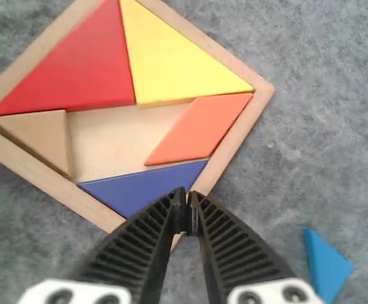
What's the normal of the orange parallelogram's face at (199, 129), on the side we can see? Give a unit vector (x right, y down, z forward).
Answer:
(0.11, -0.17, -0.98)
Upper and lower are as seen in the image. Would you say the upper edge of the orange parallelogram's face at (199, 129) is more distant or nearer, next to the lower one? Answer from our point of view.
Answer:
more distant
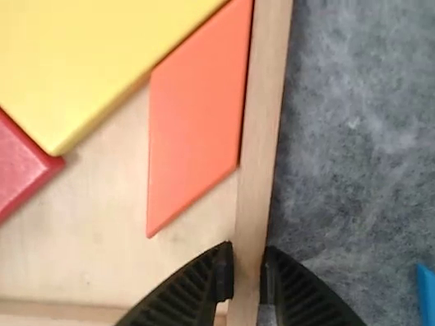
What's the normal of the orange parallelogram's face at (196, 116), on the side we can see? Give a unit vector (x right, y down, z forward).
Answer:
(-0.12, 0.17, -0.98)
